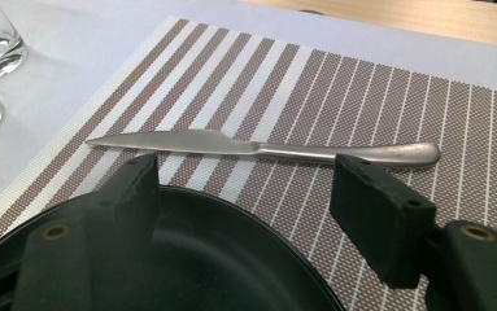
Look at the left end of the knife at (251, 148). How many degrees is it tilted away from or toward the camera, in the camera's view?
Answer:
7 degrees away from the camera
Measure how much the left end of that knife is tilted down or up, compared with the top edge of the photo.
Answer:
4 degrees up
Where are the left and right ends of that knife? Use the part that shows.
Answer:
(86, 135) and (438, 162)
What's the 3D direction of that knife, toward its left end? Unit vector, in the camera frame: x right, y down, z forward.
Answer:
[-0.99, -0.08, 0.10]
